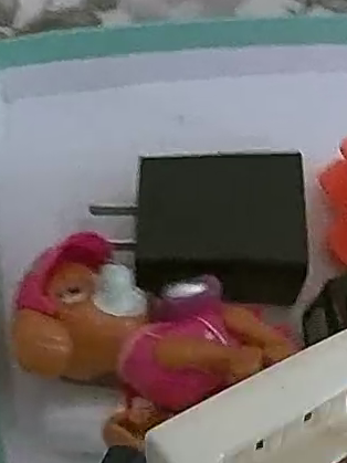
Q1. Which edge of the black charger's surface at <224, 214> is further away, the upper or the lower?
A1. The upper edge.

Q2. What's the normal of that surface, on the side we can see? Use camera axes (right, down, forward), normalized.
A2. (-0.06, -0.45, -0.89)

